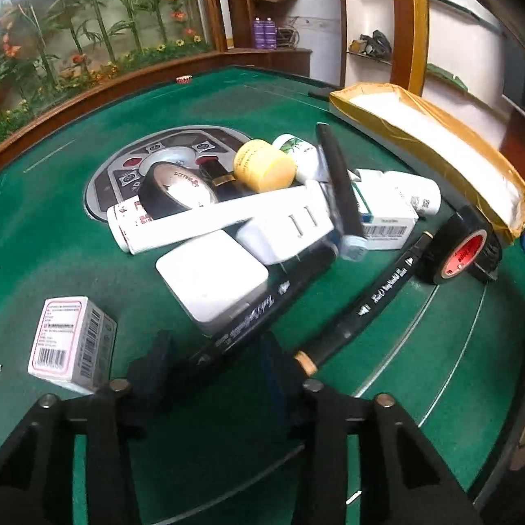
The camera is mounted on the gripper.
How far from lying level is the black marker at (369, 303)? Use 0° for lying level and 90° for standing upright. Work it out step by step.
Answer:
Ends: left (299, 364); right (430, 234)
Axis, right to left (right, down, forward): [-0.80, 0.51, -0.32]
Up: [0.03, -0.58, -0.81]
Result: 3°
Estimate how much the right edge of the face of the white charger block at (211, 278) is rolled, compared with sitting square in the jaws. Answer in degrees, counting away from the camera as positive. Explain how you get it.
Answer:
Normal (right, down, forward): [0.09, -0.49, -0.87]
Line between the fingertips: [0.98, 0.01, 0.19]
Result: -5
